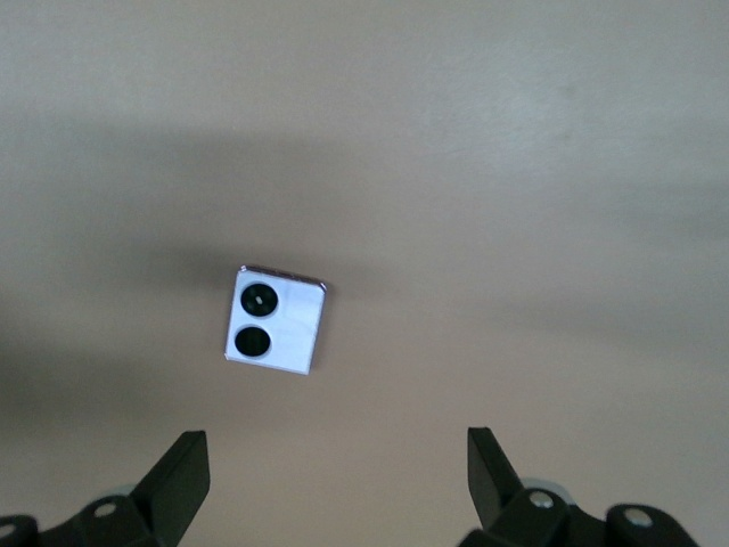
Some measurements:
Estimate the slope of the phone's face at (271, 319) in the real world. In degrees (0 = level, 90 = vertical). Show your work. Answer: Normal (right, down, forward): (0.00, 0.30, -0.95)
Up: (-0.01, 0.30, -0.95)
Result: 1°
